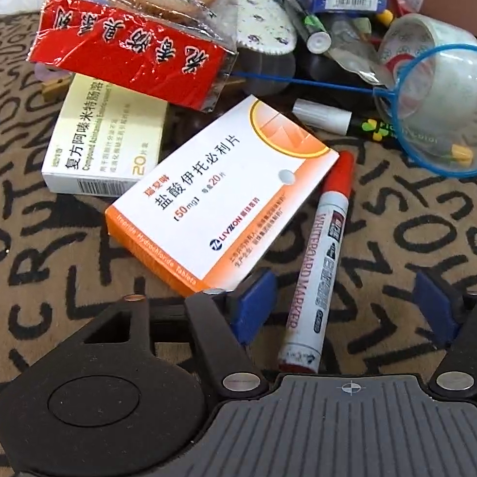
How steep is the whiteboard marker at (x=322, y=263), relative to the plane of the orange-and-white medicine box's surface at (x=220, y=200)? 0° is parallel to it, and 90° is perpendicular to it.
5°
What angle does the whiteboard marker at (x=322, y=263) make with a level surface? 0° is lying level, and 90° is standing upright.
0°
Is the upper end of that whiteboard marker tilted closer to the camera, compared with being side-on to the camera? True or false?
False
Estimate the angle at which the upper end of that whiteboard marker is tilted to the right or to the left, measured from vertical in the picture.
Right by 10°
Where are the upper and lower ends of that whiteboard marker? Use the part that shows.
(x=343, y=151) and (x=302, y=375)
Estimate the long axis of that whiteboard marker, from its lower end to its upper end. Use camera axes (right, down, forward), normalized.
(0.30, -0.76, 0.57)
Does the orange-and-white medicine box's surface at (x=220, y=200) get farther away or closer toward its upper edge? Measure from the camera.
Farther away
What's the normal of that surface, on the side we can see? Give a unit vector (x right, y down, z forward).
(0.18, -0.46, -0.87)
